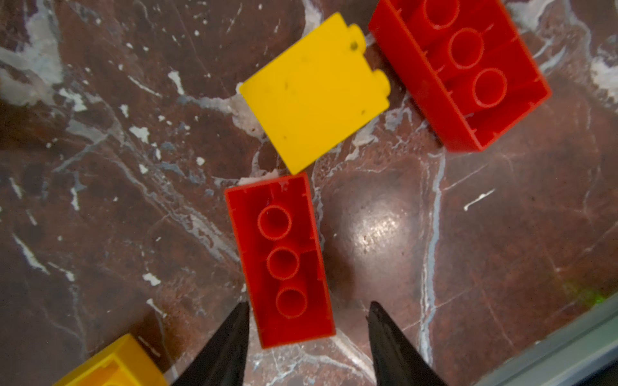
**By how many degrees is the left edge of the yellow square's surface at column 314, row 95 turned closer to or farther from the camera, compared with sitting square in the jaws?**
1 deg closer to the camera

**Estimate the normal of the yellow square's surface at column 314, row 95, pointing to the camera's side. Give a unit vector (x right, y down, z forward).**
(0.02, 0.14, -0.99)

